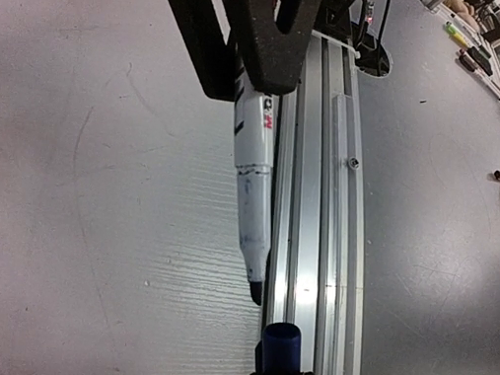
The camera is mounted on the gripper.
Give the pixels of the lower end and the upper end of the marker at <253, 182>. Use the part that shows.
<258, 304> and <252, 61>
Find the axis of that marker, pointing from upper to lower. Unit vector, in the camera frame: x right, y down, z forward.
(0.03, 1.00, 0.00)
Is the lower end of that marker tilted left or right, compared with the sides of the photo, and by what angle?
Right by 1°.
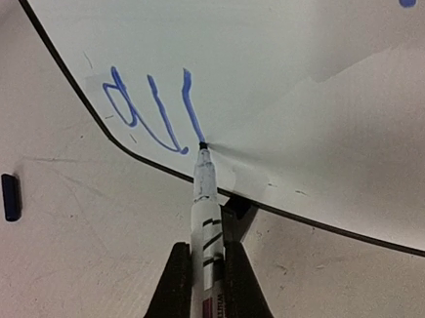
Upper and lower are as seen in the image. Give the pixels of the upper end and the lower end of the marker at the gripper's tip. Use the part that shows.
<205, 142> and <208, 317>
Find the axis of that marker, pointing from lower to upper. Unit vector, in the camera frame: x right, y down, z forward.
(-0.03, -0.63, 0.78)
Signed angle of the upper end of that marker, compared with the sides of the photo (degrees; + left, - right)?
1
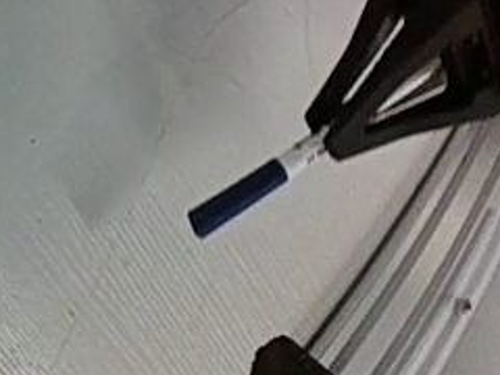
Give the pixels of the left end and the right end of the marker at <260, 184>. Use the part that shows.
<192, 228> and <327, 137>
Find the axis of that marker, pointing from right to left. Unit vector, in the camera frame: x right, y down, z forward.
(-0.83, 0.54, -0.09)
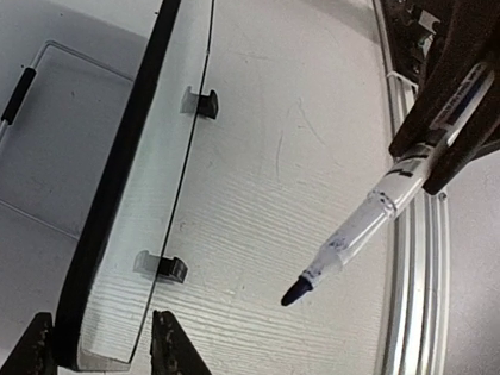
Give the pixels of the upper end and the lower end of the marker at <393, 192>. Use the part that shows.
<487, 63> and <281, 304>
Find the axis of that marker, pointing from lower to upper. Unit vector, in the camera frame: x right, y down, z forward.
(0.74, -0.58, 0.34)
